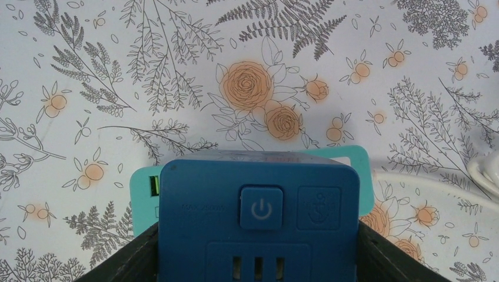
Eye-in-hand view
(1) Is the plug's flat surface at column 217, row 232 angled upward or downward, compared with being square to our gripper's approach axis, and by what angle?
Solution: Up by 24°.
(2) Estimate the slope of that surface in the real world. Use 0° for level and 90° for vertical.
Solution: 7°.
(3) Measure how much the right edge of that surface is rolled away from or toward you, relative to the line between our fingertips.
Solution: Away by 3°.
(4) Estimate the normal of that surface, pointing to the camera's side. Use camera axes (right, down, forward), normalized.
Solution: x=0.03, y=0.02, z=-1.00
